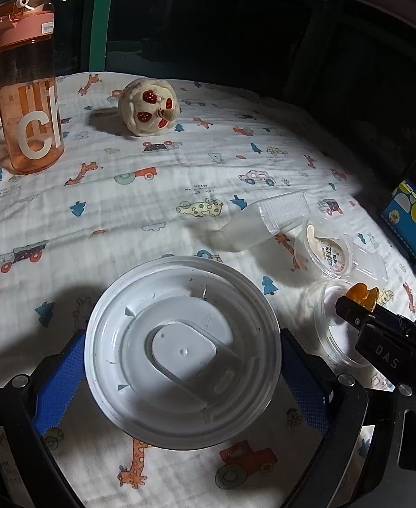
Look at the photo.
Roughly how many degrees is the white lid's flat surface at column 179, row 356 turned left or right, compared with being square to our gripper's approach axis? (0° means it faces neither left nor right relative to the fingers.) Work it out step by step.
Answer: Normal (right, down, forward): [0.15, -0.53, -0.83]
Fingers: [-0.12, -0.22, 0.97]
Result: 3° right
